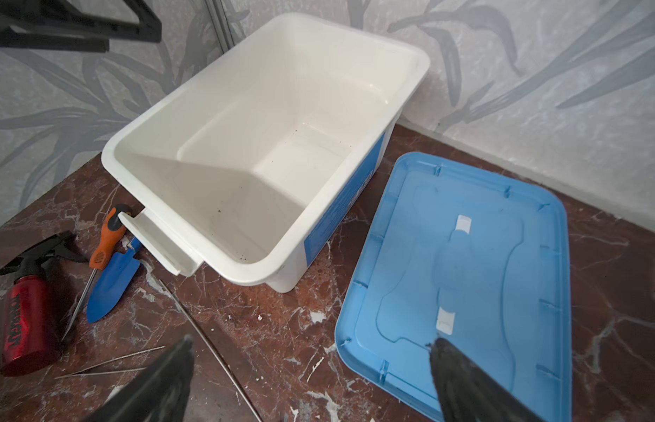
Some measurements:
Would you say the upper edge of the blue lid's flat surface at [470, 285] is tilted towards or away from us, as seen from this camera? Away.
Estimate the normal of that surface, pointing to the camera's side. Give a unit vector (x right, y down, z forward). x=-0.01, y=-0.50, z=-0.87
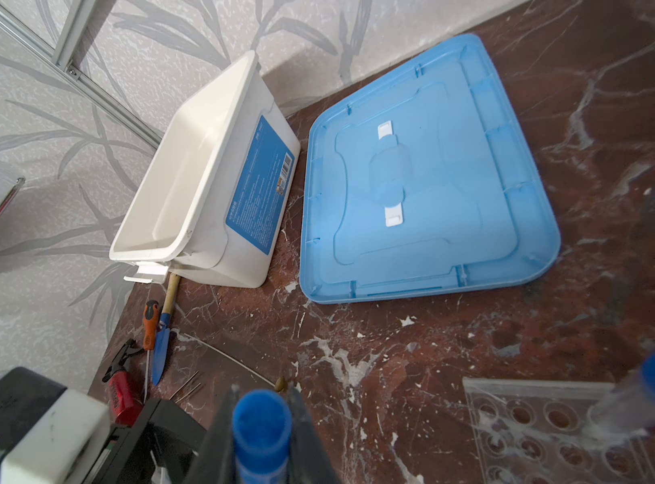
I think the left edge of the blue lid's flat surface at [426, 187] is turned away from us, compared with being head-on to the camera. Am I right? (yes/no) Yes.
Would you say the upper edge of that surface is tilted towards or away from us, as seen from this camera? Away.
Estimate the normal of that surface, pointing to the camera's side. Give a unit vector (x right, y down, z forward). x=-0.47, y=-0.44, z=-0.77
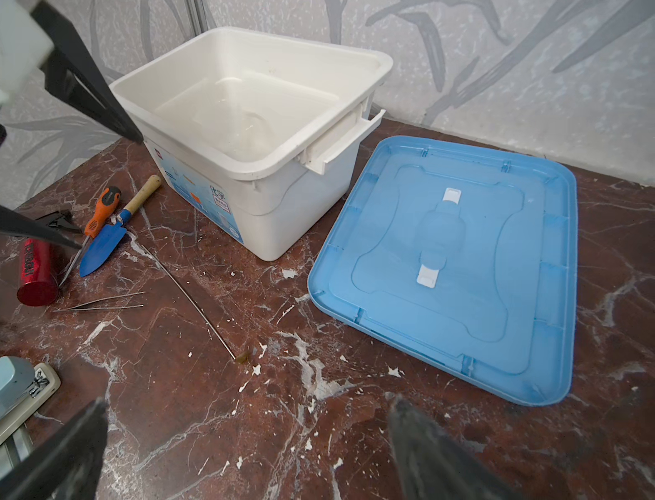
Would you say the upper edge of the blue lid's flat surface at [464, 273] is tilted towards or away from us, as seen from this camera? Away.
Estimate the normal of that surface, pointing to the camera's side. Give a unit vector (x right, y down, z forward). x=0.05, y=-0.60, z=-0.80
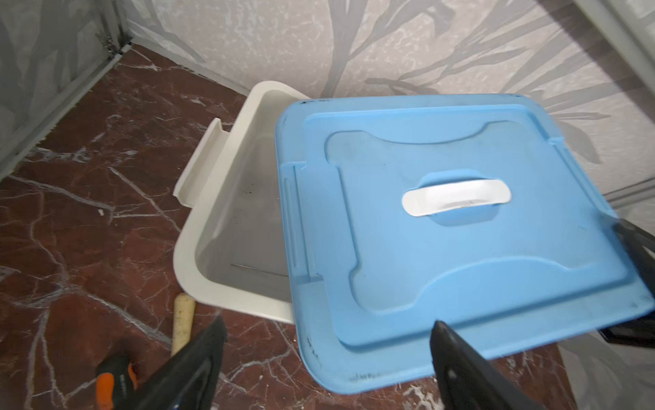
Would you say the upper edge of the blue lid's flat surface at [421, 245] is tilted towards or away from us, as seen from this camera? Away.
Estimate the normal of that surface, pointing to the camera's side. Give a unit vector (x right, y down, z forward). x=0.13, y=-0.41, z=-0.90
